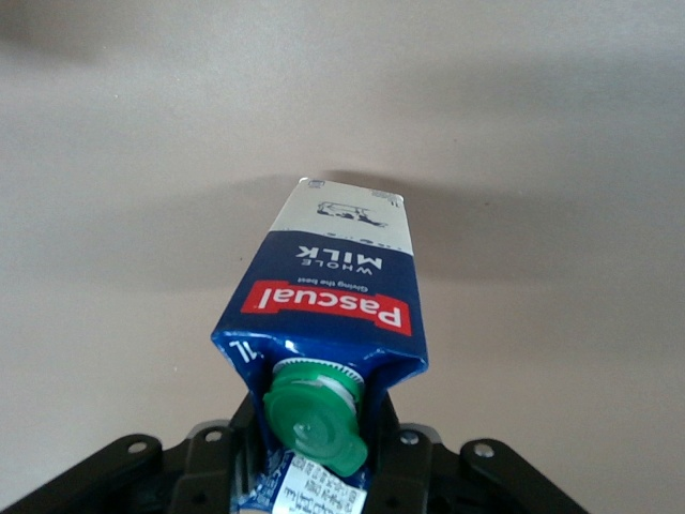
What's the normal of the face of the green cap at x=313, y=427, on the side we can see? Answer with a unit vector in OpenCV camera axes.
[-0.27, 0.42, -0.87]
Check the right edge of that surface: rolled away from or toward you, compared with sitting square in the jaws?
toward
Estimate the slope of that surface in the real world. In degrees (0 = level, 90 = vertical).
11 deg
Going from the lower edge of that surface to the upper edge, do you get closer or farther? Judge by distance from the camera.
closer
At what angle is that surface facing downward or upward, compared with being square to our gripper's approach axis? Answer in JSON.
{"direction": "down", "degrees": 21}
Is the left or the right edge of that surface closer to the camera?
right
